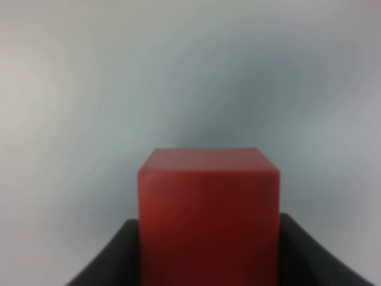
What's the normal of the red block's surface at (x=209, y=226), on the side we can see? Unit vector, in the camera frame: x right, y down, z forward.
x=-0.01, y=0.15, z=-0.99
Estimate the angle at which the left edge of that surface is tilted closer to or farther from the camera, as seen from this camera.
3 deg closer
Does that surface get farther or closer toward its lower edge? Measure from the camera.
Farther
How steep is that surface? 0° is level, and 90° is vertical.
12 deg
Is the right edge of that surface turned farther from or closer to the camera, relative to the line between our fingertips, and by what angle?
1 deg closer
